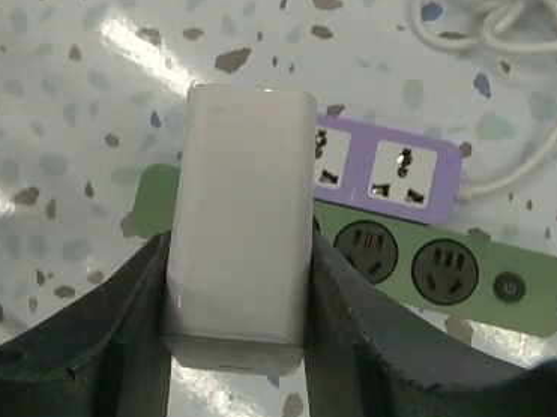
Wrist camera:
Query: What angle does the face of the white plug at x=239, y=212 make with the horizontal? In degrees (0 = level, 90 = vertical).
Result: 17°
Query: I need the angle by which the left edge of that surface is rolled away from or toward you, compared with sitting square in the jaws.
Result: Toward me by 2°
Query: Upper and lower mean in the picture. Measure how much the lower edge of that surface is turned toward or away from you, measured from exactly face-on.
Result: Toward me by 17°
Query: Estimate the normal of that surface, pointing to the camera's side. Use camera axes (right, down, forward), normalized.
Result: [0.09, -0.30, -0.95]
